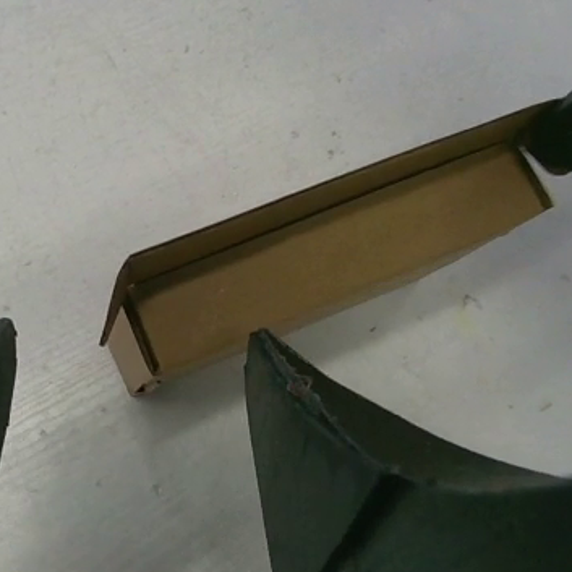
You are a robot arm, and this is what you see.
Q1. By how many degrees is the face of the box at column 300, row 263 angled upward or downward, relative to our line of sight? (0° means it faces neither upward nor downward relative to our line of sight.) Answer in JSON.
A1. {"direction": "up", "degrees": 7}

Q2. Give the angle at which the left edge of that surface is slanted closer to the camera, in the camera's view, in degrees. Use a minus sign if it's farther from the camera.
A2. 21

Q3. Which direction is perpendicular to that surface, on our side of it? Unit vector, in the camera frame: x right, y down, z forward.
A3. [0.34, -0.09, -0.94]

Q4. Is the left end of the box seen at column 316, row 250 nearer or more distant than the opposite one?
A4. nearer

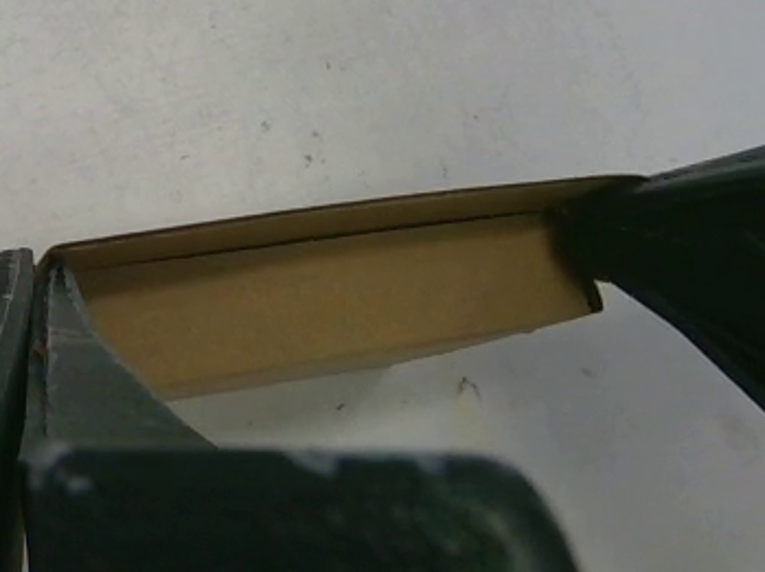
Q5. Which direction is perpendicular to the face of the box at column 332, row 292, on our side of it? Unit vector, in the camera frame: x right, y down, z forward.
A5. [0.58, 0.04, -0.81]

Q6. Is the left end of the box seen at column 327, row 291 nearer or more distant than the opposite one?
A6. nearer

